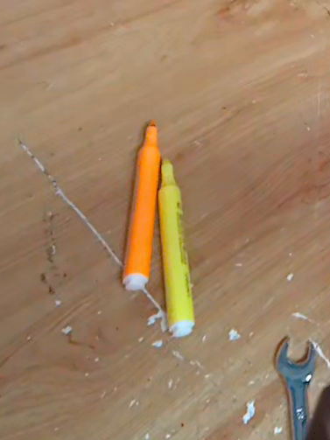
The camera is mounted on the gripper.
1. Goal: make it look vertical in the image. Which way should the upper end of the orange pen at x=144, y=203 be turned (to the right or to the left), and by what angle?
turn it to the left by 6 deg
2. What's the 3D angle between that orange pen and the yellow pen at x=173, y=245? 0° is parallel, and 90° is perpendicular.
9 deg
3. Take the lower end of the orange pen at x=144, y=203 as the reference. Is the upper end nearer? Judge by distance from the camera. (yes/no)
no
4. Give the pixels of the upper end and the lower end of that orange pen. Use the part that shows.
x=153, y=122 and x=135, y=290
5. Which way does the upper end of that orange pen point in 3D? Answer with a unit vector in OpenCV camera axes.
(0.04, -0.88, 0.47)
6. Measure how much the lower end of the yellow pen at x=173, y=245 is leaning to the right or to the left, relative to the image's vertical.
to the right by 5 deg
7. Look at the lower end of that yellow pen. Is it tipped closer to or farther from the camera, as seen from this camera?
closer to the camera
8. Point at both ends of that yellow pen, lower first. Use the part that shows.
x=181, y=336 and x=165, y=159
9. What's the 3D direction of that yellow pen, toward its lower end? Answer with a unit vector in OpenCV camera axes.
(0.11, 0.87, -0.49)
